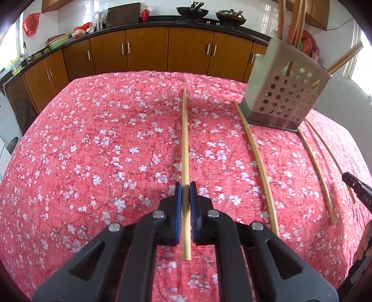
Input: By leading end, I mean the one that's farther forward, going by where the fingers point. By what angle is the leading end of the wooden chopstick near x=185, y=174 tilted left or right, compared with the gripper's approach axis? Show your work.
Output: Ends: upper x=184, y=87; lower x=186, y=260
Axis, lower to upper (right, down, forward): [-0.01, -0.77, 0.64]
Fingers: [-0.01, -0.26, 0.97]
Result: 0°
